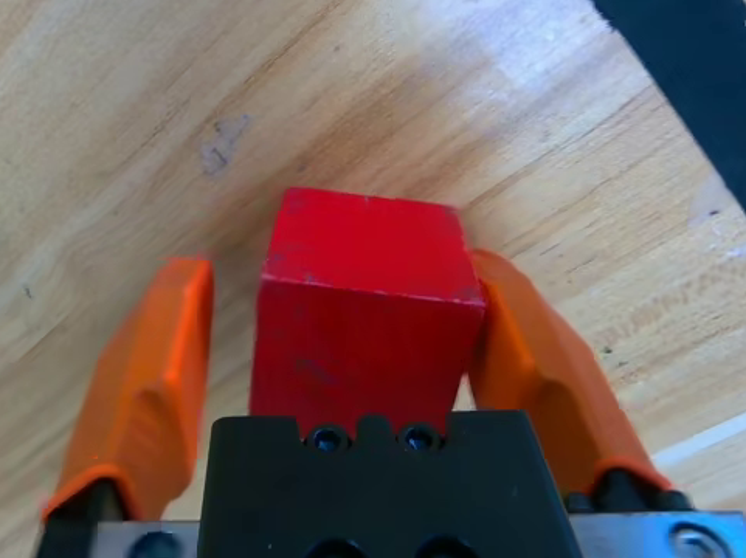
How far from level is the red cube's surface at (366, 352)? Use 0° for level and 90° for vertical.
3 deg
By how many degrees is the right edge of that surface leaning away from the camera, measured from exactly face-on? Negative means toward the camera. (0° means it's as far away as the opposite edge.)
3
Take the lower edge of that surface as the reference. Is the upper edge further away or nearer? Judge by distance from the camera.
nearer
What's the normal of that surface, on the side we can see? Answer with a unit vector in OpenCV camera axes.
[0.05, 0.55, -0.84]
